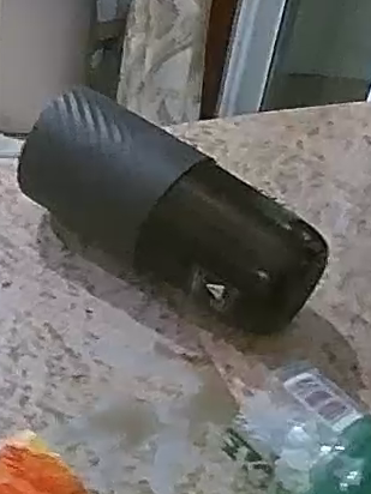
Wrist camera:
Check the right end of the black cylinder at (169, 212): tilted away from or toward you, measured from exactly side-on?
Toward.
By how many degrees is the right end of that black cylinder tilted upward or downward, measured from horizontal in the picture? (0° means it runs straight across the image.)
Down by 32 degrees.
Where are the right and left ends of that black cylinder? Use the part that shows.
(305, 301) and (31, 128)
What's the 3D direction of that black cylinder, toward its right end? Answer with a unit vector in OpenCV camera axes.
[0.80, 0.53, -0.27]
